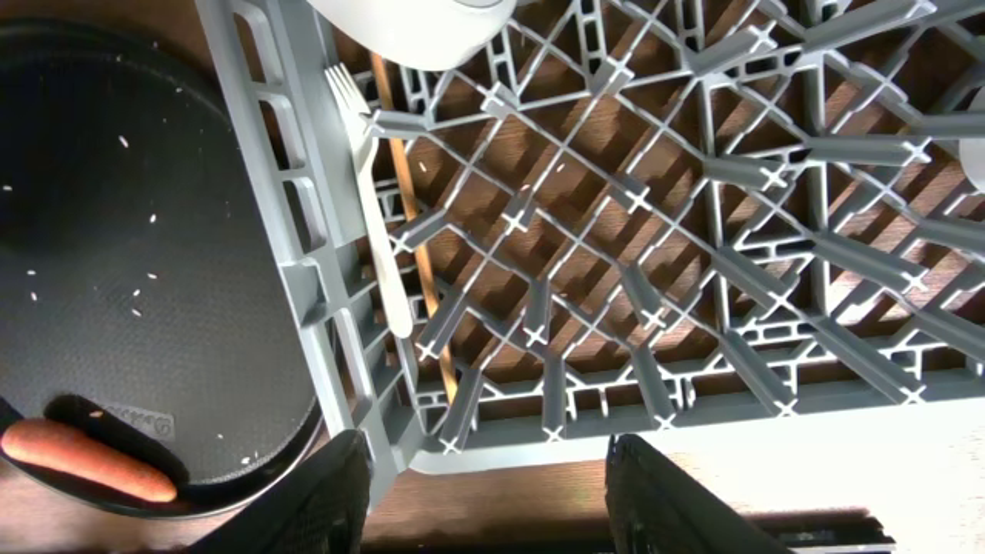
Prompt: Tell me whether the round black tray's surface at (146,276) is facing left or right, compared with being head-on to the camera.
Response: Left.

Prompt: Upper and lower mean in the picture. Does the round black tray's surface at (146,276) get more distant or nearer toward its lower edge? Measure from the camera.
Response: More distant.

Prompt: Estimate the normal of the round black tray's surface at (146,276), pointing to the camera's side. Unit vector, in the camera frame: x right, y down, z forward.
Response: x=-0.13, y=0.28, z=-0.95

